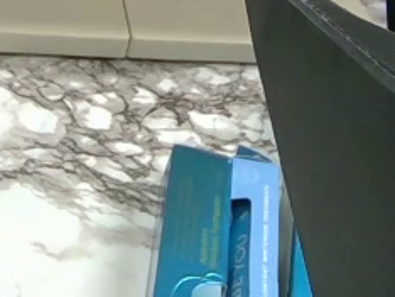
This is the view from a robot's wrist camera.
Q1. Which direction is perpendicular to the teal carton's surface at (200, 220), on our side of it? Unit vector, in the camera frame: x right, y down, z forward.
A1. x=0.25, y=-0.57, z=-0.79

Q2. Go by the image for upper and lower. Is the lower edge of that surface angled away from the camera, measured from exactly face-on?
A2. no

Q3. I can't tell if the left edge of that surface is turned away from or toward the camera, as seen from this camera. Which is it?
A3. toward

